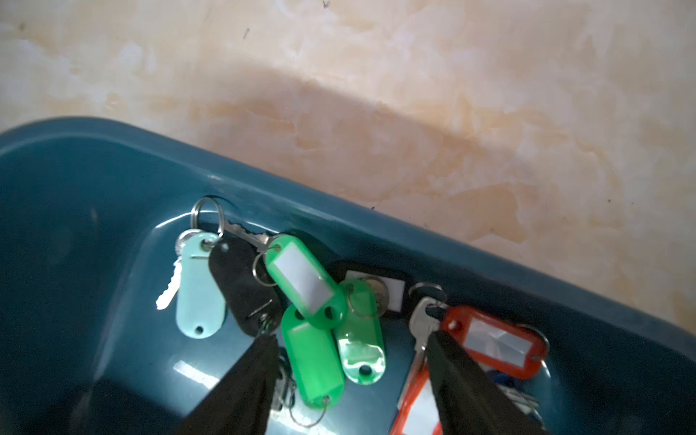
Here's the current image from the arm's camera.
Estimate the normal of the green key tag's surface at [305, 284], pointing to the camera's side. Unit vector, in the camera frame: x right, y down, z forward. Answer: (-0.04, -0.12, -0.99)
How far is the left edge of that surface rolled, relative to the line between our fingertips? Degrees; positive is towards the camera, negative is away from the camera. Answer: -2
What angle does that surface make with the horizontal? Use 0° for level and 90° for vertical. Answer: 3°
